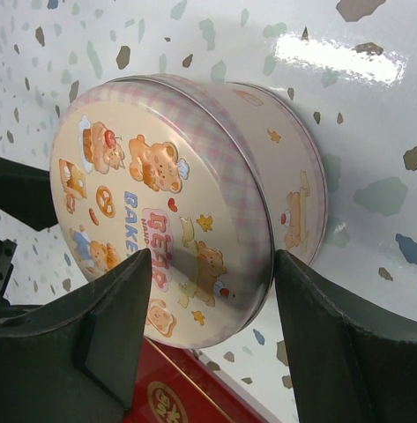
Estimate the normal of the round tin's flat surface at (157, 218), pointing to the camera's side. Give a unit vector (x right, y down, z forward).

[-0.57, 0.34, -0.74]

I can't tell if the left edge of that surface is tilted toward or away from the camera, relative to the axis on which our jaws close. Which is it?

away

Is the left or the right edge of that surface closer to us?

right

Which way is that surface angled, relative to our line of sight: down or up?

down

